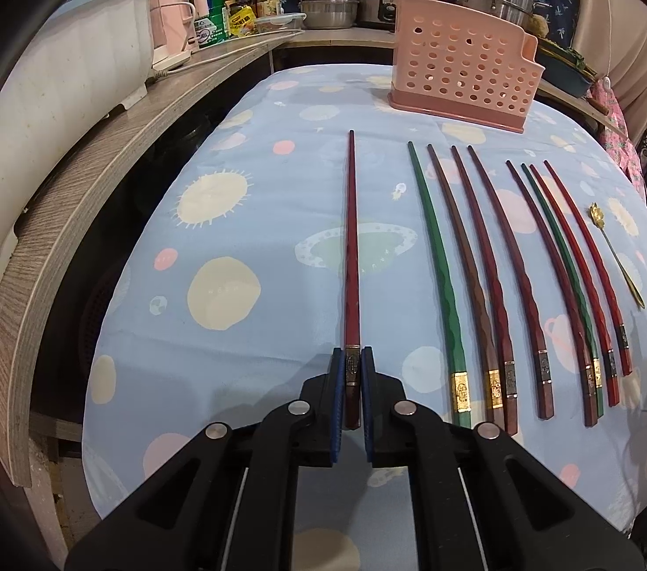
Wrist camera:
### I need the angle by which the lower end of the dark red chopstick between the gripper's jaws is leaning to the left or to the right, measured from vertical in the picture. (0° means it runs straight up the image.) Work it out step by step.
Ends: lower <352, 429>; upper <351, 130>
Result: 0°

